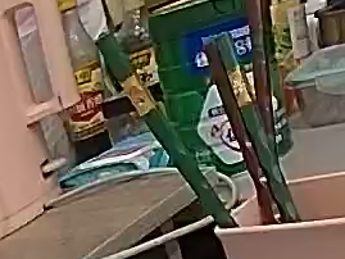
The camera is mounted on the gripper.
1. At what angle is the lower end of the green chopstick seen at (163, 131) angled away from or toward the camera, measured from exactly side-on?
Away from the camera by 9°
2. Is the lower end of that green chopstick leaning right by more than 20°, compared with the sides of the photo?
Yes
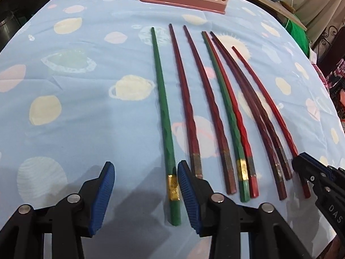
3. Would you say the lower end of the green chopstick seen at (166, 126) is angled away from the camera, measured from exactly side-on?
No
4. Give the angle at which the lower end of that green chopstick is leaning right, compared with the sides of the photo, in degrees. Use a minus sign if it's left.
7
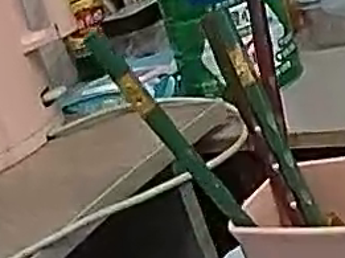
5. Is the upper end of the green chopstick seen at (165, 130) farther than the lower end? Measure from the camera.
No
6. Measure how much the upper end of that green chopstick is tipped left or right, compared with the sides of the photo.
Left by 39°
